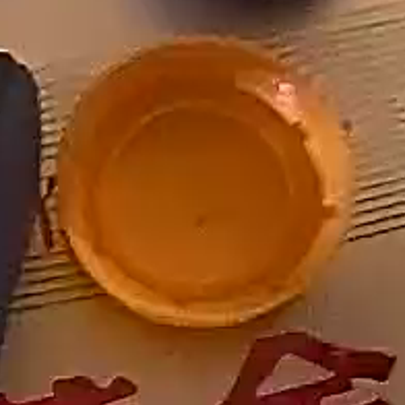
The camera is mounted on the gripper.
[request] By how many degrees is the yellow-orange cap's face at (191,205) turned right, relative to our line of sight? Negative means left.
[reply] 8
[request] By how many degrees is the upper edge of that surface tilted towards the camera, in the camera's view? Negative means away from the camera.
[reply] -8
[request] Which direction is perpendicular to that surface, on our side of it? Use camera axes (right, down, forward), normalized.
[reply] [0.14, -0.14, -0.98]
